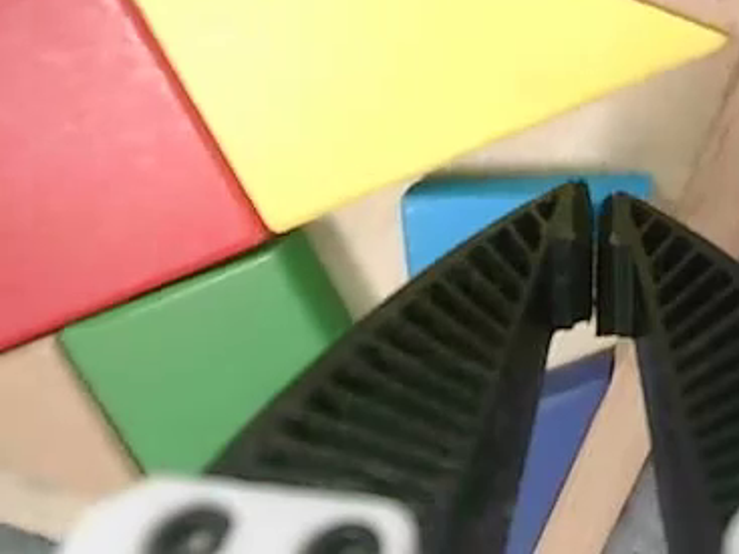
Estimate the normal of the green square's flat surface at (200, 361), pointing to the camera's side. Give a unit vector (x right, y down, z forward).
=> [-0.30, 0.43, -0.85]
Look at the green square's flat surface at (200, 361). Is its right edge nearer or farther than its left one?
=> nearer
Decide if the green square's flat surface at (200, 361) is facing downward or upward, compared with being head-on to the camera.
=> down
